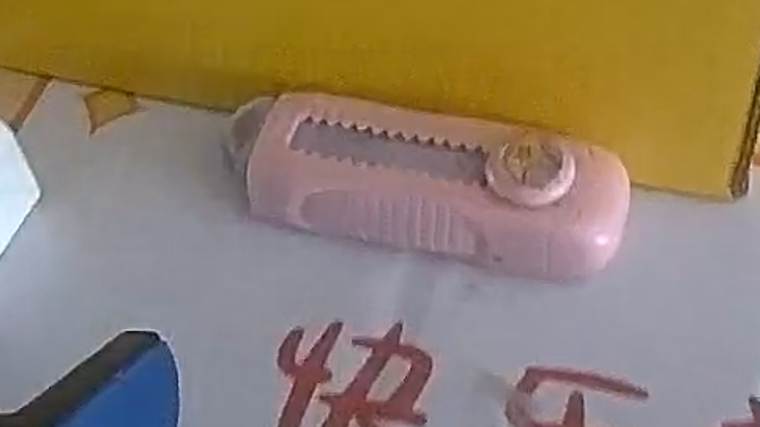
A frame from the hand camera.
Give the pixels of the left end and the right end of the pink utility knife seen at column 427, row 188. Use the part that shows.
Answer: column 228, row 146 and column 626, row 228
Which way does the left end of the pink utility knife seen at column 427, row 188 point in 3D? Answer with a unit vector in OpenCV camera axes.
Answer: x=-0.94, y=-0.20, z=0.28
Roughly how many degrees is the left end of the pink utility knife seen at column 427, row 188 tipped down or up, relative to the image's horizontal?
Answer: Up by 12 deg
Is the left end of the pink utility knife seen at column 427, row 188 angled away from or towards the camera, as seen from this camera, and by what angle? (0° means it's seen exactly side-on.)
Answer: Away by 15 deg
